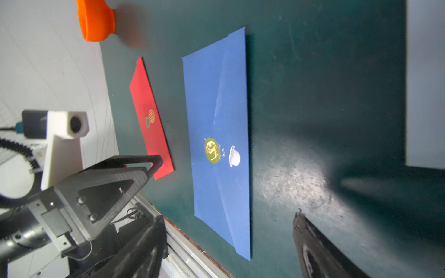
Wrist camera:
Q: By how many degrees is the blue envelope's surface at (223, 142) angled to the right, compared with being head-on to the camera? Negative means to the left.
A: -45
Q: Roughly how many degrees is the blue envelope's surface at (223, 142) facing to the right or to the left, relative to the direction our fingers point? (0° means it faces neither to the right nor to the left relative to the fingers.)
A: Left by 44 degrees.
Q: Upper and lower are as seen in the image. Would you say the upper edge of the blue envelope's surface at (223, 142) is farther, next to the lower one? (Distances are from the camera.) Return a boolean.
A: False
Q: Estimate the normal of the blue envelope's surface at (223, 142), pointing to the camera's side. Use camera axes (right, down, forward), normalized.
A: (-0.71, 0.16, -0.69)
